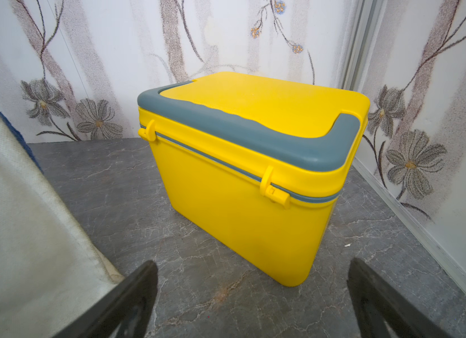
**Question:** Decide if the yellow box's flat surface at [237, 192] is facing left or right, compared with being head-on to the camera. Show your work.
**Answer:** Normal (right, down, forward): [-0.61, 0.49, -0.62]
Result: Left

